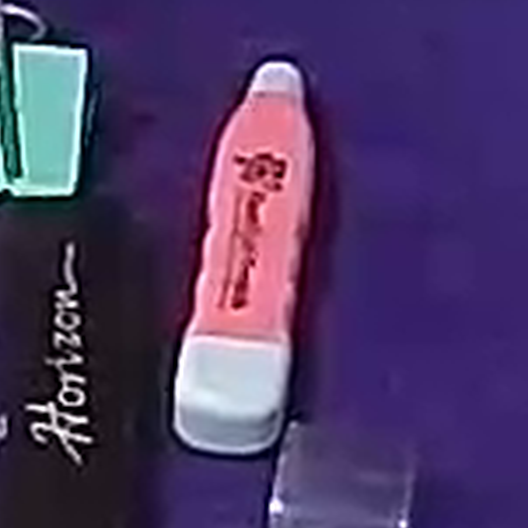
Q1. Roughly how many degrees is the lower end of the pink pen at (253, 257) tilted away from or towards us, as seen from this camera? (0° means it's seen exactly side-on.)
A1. Towards us by 50°

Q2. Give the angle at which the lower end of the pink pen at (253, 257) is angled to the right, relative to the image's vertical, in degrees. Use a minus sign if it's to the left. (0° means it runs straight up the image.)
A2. -8

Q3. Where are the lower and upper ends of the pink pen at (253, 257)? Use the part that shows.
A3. (226, 457) and (279, 57)

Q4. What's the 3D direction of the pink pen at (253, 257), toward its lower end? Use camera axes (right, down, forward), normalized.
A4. [-0.08, 0.65, -0.76]

